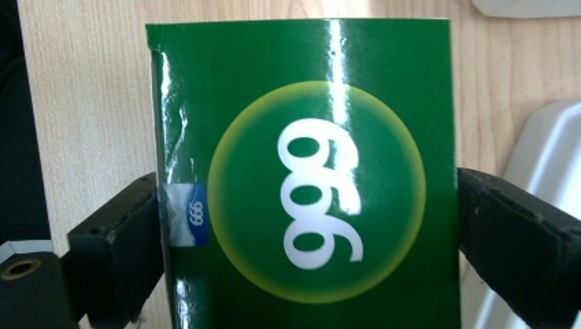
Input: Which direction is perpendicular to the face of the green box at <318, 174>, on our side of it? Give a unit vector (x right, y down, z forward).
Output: (0.06, 0.05, -1.00)
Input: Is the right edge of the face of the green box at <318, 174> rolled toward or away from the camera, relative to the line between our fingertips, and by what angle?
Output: 3° away
